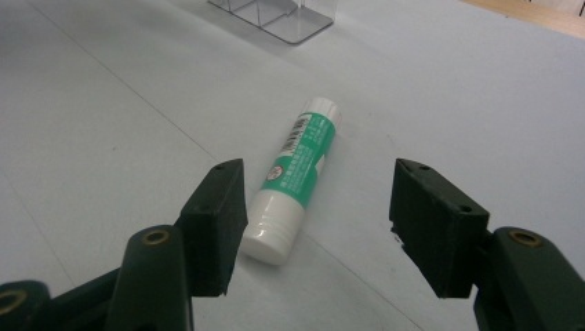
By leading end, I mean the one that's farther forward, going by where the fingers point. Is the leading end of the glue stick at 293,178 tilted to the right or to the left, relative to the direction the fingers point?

right

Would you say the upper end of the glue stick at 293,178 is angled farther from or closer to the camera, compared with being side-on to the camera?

farther

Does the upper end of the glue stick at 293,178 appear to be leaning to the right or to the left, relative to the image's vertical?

right

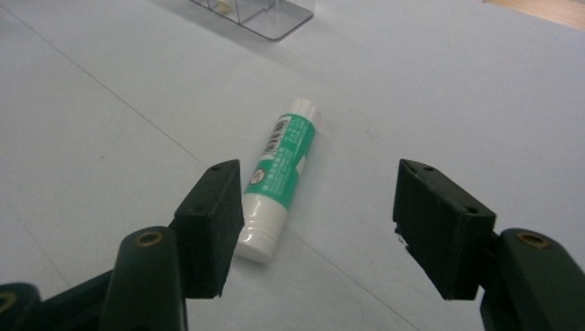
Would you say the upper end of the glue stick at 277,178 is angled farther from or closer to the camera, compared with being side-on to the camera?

farther

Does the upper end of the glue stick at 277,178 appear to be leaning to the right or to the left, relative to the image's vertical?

right

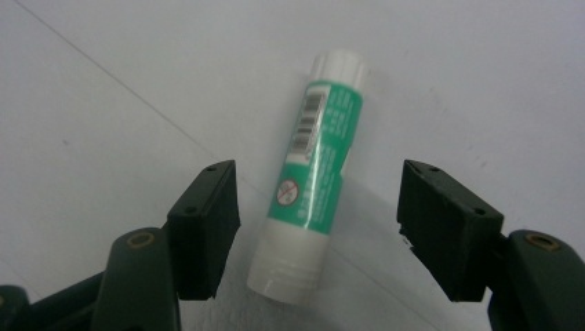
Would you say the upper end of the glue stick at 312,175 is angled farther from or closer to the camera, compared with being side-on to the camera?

farther

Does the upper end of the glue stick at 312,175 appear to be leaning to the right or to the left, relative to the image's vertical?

right

